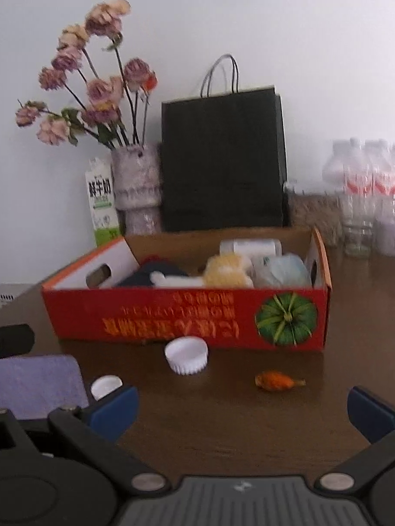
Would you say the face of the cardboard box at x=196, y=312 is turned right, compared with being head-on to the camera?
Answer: No.
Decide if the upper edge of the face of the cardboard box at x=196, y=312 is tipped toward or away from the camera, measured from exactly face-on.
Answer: Toward the camera.
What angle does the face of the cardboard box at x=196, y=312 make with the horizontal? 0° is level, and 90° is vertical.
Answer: 88 deg.
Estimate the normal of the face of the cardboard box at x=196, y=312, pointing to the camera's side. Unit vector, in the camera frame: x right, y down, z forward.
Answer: x=-0.27, y=0.38, z=-0.88
